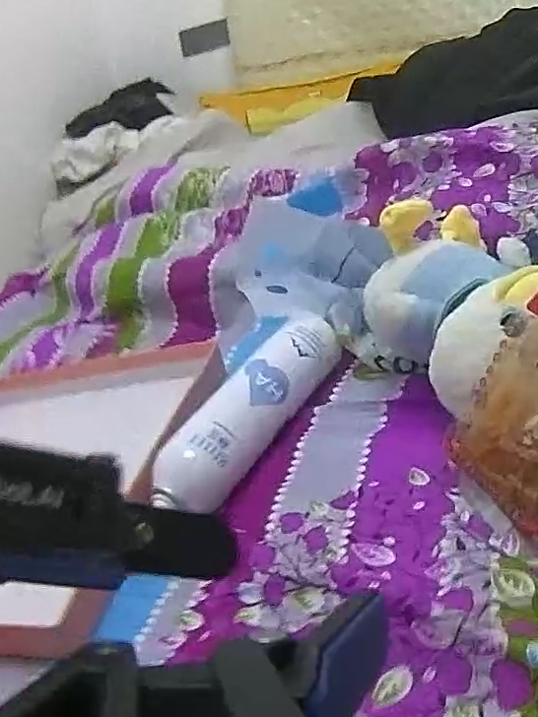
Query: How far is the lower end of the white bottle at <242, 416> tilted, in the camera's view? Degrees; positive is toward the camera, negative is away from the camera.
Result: 37
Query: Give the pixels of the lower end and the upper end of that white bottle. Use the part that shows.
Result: <161, 512> and <328, 324>
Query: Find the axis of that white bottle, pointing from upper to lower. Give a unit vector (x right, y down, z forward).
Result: (-0.53, 0.54, -0.65)
